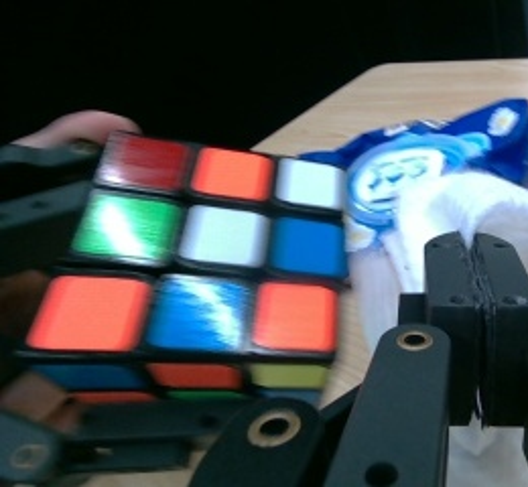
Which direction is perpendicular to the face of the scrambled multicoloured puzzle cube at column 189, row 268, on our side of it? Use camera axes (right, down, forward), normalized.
x=0.05, y=-0.50, z=-0.86
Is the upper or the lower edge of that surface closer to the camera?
The lower edge
